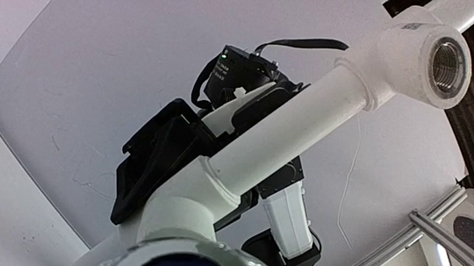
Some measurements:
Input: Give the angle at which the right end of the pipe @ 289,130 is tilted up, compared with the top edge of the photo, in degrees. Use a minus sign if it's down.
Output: 36
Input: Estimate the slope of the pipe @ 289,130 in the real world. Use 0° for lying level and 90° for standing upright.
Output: 86 degrees
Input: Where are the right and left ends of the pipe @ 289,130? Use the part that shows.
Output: 359,80 and 219,180
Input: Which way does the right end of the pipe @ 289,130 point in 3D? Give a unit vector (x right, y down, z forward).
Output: [0.79, -0.60, -0.13]
